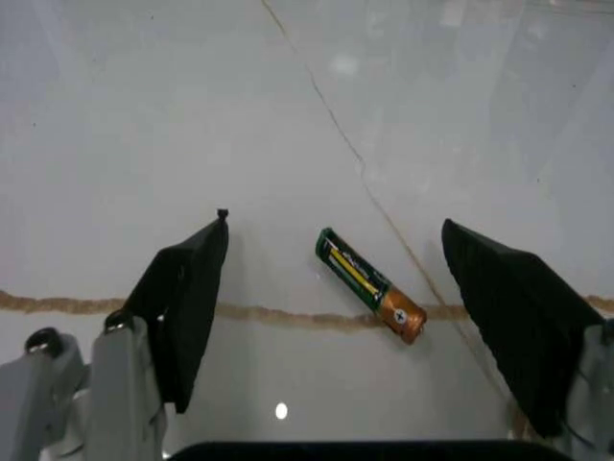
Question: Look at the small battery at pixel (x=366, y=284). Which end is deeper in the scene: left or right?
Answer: Left.

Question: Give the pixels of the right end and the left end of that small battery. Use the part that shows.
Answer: (x=420, y=332) and (x=317, y=239)

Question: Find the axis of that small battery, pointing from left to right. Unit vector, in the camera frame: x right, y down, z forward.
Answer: x=0.77, y=0.53, z=-0.36

